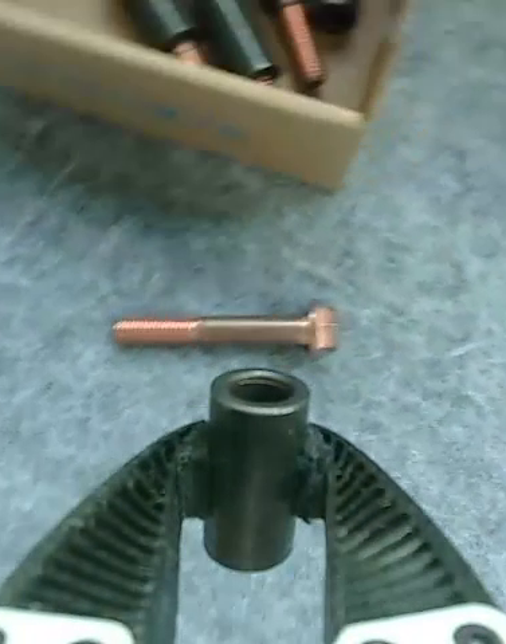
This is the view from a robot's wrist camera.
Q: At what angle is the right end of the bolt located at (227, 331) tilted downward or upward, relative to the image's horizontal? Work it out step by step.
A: Ends: right (337, 330); left (113, 332)
Result: 1 degree upward
